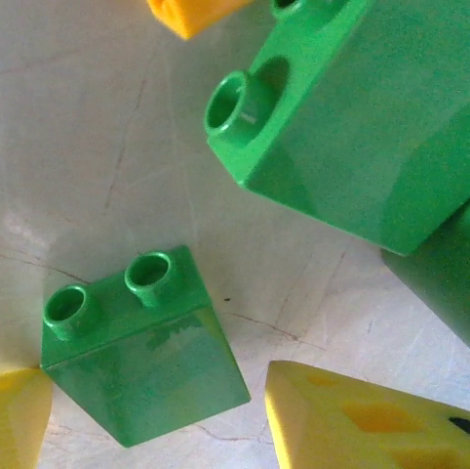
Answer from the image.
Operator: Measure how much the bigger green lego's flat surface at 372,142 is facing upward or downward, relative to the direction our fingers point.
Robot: 10° down
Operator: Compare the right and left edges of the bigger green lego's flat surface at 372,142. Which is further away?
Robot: Right
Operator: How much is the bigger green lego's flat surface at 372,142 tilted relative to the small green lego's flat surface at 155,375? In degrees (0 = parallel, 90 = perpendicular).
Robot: 1°
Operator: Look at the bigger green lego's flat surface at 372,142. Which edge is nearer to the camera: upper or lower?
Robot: Upper
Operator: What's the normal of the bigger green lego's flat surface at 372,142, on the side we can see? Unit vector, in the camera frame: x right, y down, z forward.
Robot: [0.35, 0.57, -0.74]
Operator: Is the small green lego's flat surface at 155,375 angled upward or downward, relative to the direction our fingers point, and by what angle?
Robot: 11° down
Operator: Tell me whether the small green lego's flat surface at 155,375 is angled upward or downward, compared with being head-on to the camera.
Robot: Down
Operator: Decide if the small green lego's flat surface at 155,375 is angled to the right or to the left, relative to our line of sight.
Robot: Right
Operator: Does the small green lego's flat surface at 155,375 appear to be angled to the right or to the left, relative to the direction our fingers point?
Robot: Right
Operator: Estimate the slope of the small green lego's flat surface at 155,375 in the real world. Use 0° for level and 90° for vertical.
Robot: 1°
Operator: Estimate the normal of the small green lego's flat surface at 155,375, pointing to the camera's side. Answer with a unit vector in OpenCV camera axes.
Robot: [0.34, 0.59, -0.73]
